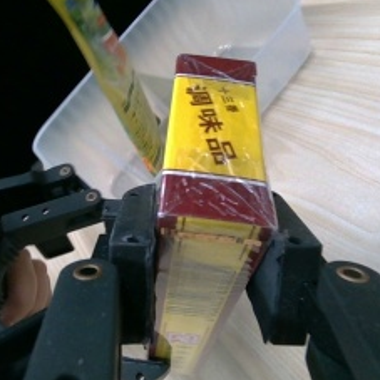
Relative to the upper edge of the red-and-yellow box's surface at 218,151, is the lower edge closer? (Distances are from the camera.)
yes
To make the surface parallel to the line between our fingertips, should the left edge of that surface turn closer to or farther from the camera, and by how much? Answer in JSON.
{"turn": "farther", "degrees": 3}
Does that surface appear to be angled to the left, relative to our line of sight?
no
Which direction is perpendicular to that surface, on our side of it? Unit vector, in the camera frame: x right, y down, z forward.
[0.13, -0.61, -0.78]
